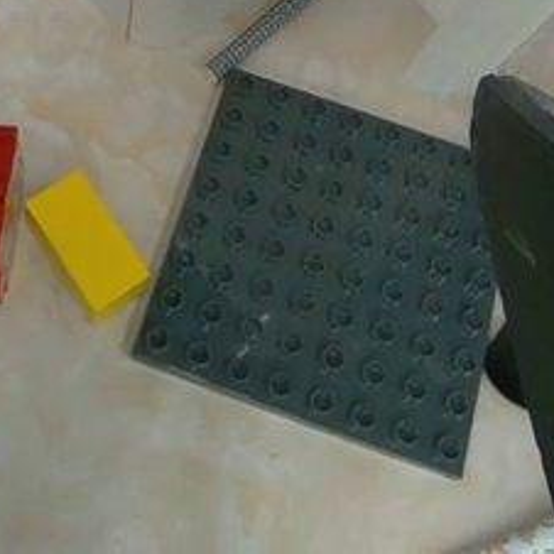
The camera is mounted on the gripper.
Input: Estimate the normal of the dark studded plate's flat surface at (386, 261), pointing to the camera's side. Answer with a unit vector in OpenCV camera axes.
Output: [0.17, -0.26, -0.95]
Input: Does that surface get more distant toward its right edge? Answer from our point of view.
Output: Yes.
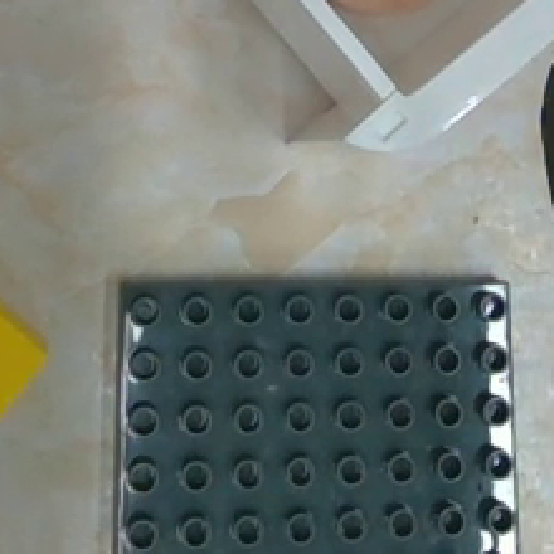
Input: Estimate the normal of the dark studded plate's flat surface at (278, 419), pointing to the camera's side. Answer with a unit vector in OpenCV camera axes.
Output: [0.20, 0.11, -0.97]
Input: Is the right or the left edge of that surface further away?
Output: Right.
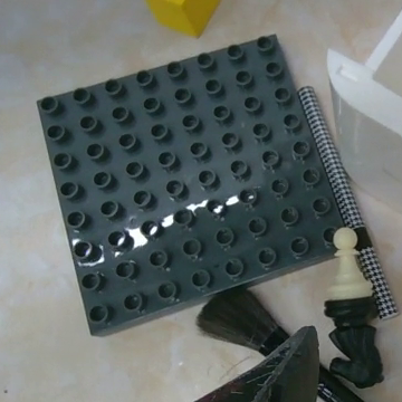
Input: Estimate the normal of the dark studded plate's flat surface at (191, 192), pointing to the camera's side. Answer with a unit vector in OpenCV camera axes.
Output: [-0.30, -0.37, -0.88]
